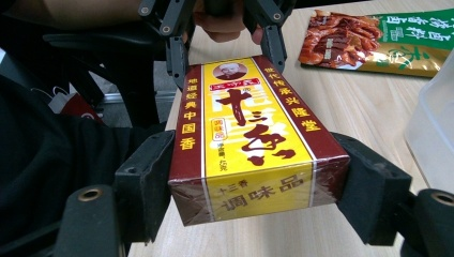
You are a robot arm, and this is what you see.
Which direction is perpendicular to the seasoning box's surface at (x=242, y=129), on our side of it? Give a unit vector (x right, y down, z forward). x=-0.10, y=-0.78, z=-0.62
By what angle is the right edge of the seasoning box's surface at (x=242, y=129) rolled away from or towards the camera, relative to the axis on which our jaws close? Towards by 6 degrees.
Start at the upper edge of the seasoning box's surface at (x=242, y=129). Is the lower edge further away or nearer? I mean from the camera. Nearer.
